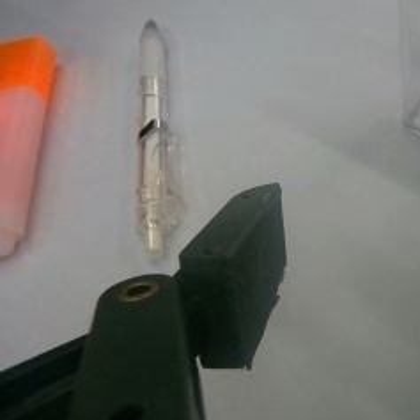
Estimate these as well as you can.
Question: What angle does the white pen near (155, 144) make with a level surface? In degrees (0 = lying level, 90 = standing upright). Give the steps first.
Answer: Ends: lower (159, 257); upper (152, 20)
Axis, upper to lower (right, down, forward): x=0.09, y=0.81, z=-0.58
Up: x=-0.40, y=-0.51, z=-0.76
Result: 0°

